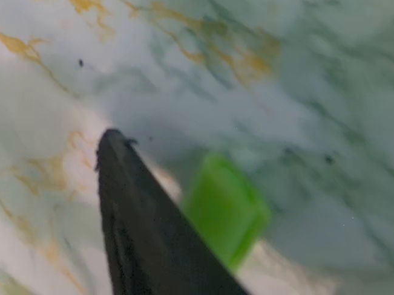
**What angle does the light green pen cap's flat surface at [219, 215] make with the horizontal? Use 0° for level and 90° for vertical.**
6 deg

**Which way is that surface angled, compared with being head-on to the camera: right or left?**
left

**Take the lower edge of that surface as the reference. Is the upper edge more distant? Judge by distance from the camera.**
no

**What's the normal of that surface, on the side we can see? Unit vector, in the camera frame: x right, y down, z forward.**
x=-0.26, y=0.44, z=-0.86

